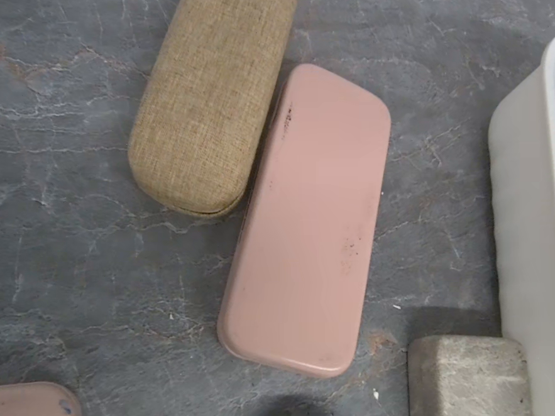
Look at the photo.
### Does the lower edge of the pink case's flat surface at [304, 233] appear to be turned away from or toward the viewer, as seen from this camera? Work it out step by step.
Normal (right, down, forward): (0.27, -0.35, -0.90)
Result: Toward.

